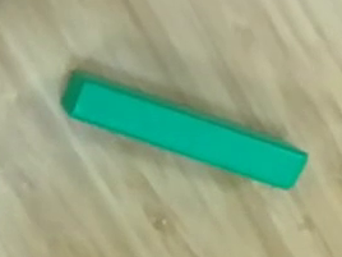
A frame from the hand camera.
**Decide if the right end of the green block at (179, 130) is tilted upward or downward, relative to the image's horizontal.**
Downward

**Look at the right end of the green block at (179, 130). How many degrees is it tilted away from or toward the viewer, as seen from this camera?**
18 degrees away from the viewer

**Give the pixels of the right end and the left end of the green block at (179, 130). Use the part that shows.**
(300, 172) and (64, 90)

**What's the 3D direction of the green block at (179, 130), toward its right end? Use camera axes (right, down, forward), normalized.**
[0.89, 0.35, 0.30]

